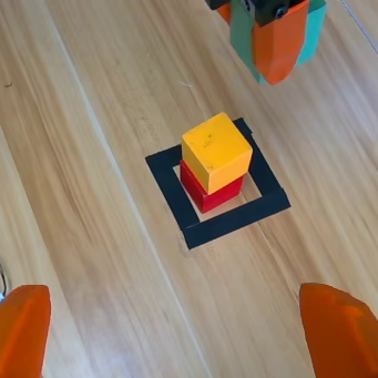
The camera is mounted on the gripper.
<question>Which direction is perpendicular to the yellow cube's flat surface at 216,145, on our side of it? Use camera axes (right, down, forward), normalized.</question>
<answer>(-0.04, -0.41, -0.91)</answer>
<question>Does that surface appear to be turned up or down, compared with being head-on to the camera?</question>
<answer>up</answer>
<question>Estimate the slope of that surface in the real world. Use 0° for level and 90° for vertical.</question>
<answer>2 degrees</answer>
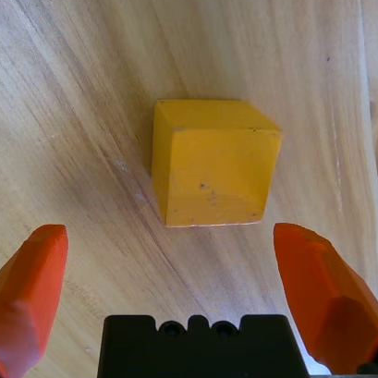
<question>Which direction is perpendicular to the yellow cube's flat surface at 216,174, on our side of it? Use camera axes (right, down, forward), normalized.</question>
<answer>(0.24, 0.46, -0.86)</answer>
